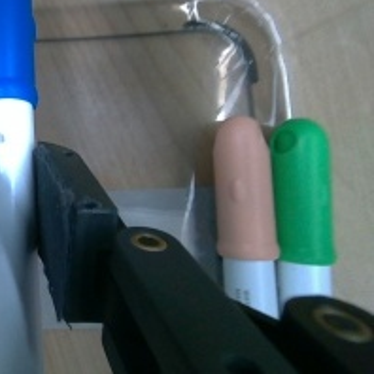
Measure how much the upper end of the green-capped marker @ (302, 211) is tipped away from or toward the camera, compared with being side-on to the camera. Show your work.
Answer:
Ends: upper (299, 119); lower (306, 309)
Axis, lower to upper (right, down, forward): [0.01, -1.00, 0.00]
Result: toward by 2°
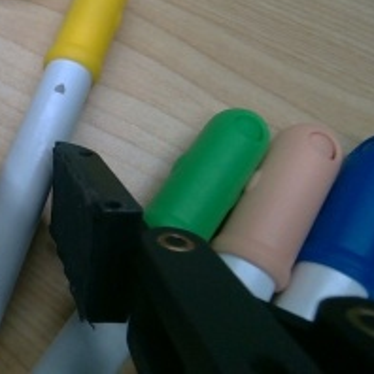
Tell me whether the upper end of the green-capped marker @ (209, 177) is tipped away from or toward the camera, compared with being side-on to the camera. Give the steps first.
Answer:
Ends: upper (256, 114); lower (165, 236)
Axis, lower to upper (right, down, forward): [0.51, -0.73, 0.46]
Result: away
